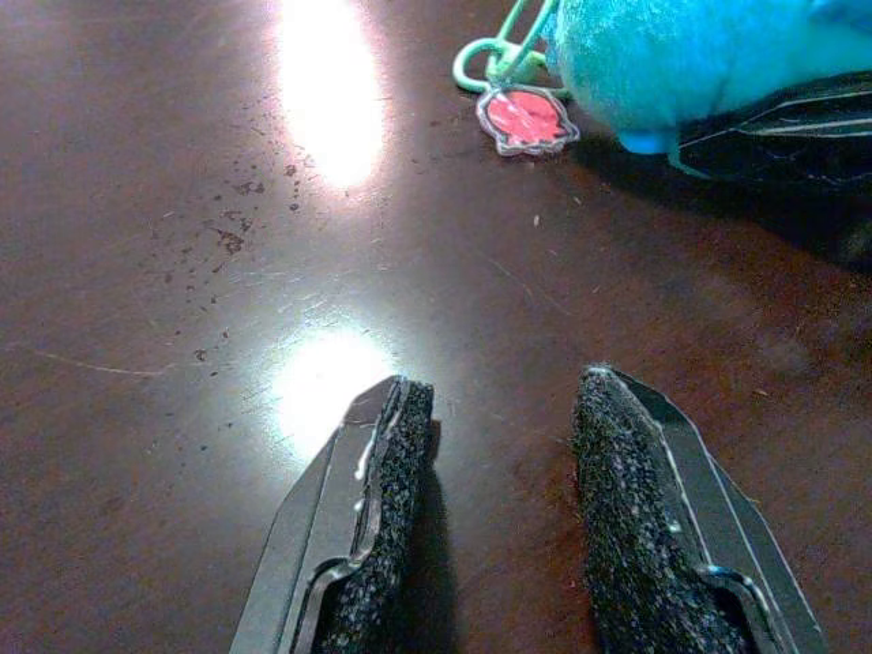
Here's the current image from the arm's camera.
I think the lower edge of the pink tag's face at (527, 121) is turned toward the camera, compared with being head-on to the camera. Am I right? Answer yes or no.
Yes.
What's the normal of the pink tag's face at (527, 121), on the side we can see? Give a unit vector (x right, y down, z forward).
(0.04, -0.52, -0.85)
